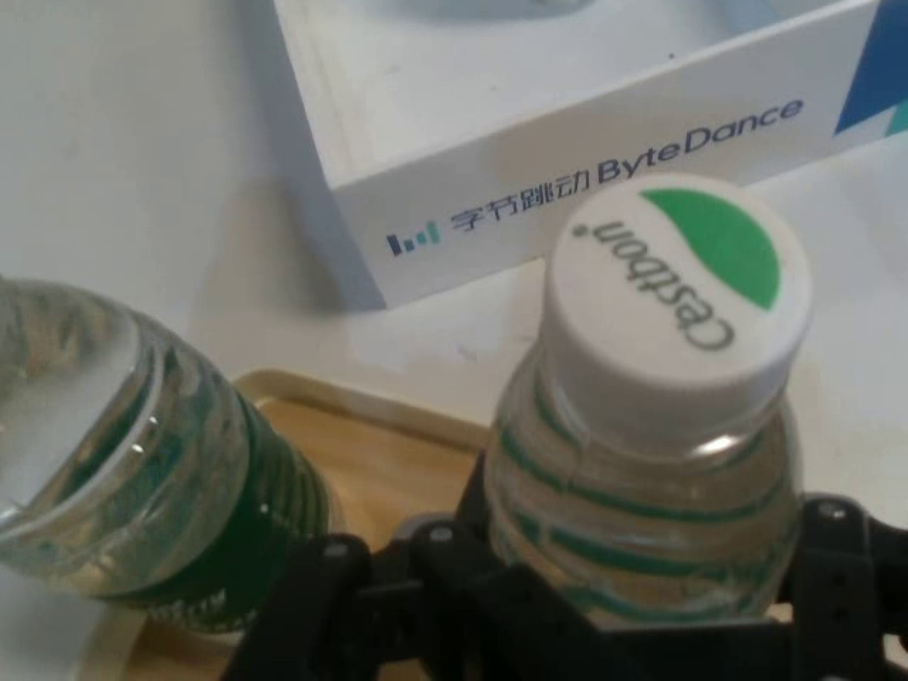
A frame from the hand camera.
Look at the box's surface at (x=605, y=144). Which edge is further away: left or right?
The right edge

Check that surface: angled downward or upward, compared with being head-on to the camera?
Downward

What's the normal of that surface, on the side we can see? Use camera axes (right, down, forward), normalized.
x=0.30, y=0.83, z=-0.48

